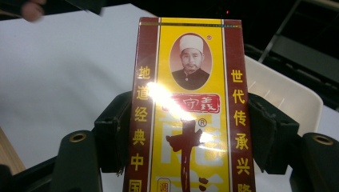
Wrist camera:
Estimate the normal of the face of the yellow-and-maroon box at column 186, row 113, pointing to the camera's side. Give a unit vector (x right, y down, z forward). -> (0.00, -0.28, -0.96)
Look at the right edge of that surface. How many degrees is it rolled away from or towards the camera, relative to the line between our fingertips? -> towards by 1°
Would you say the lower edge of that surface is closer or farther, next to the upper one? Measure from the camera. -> closer
